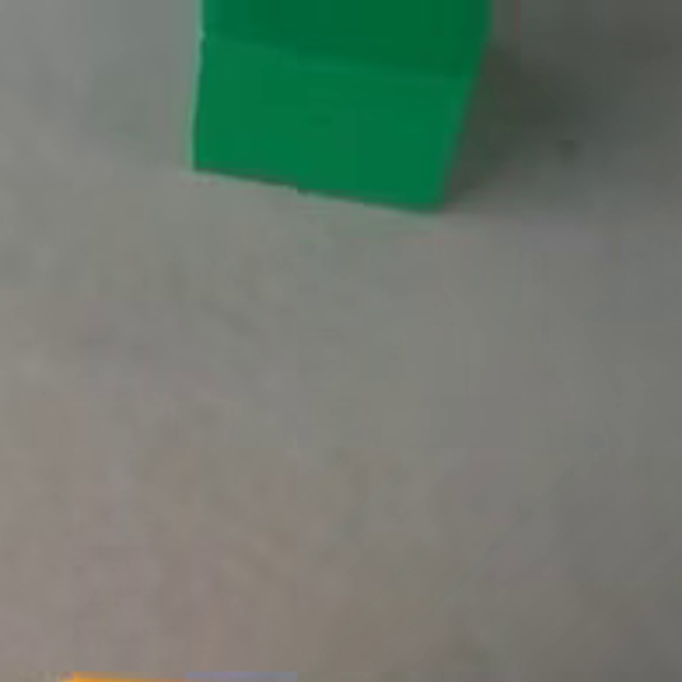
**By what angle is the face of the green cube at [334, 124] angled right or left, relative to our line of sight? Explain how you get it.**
Normal (right, down, forward): (-0.13, 0.66, -0.74)
Result: left by 9 deg

